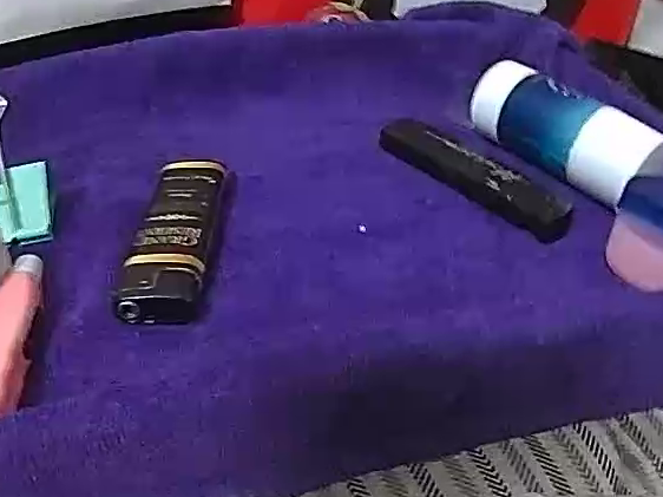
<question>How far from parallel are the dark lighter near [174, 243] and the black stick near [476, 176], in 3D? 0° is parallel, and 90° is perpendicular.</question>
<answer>43 deg</answer>
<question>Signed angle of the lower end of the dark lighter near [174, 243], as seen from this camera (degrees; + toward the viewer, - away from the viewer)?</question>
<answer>53</answer>
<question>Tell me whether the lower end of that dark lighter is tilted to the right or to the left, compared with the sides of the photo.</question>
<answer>left</answer>
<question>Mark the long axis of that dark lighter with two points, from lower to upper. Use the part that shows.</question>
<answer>[150, 330] and [201, 156]</answer>
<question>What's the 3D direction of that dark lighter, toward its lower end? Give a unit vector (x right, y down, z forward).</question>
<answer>[-0.02, 0.60, -0.80]</answer>
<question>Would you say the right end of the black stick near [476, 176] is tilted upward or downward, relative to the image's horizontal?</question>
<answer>down</answer>
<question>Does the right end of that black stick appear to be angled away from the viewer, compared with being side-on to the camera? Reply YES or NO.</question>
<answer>NO</answer>
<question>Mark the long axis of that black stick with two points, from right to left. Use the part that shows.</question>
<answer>[568, 229] and [382, 128]</answer>
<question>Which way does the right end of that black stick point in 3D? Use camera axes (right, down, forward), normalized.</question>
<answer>[0.67, 0.45, -0.59]</answer>
